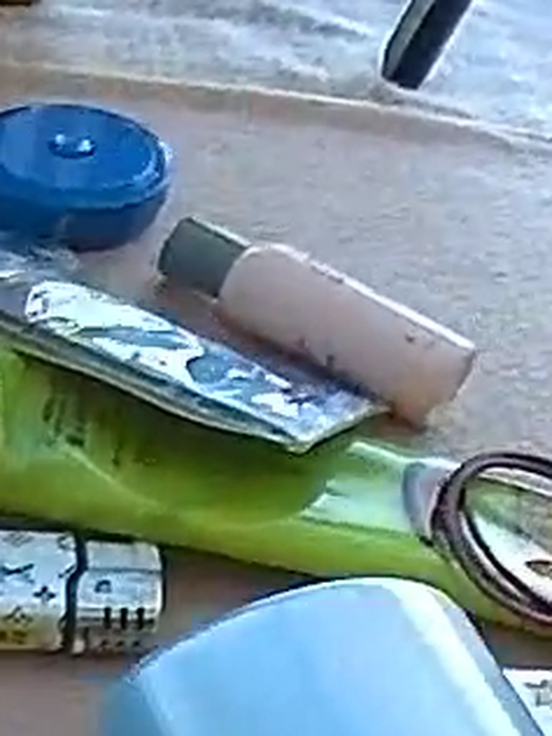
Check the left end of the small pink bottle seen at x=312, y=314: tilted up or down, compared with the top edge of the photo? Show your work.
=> Ends: left x=162, y=242; right x=460, y=390
Result: up
